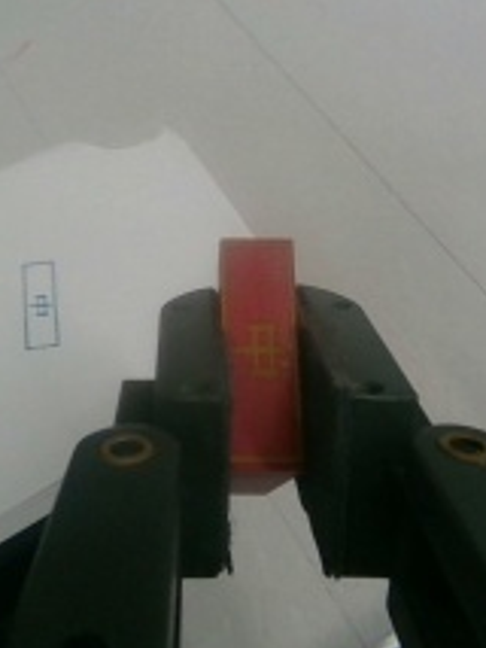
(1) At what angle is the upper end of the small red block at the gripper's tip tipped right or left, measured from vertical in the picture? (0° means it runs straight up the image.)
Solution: 4 degrees left.
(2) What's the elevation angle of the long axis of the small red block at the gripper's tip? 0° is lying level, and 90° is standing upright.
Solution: 4 degrees.
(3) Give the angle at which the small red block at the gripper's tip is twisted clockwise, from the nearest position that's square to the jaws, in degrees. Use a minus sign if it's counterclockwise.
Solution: -2
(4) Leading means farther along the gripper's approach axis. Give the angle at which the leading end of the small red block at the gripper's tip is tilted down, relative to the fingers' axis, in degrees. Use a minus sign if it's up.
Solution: -47
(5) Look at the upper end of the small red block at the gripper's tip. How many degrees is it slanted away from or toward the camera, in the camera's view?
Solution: 20 degrees away from the camera.
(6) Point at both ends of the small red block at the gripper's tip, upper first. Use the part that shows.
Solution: <253, 237> and <269, 491>
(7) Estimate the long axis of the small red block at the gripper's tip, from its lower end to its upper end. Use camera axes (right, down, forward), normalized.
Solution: x=-0.05, y=-0.92, z=0.39
